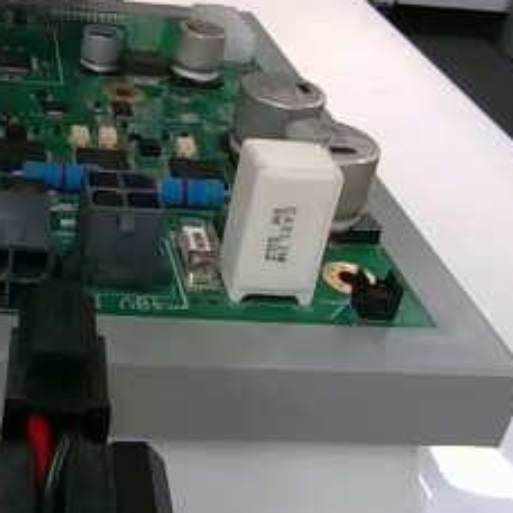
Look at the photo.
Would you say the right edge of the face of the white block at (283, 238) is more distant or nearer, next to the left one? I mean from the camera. More distant.
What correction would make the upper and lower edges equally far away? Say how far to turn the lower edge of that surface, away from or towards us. Turn it 28° towards us.
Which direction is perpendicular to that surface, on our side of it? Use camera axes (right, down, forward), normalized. [0.24, 0.47, -0.85]
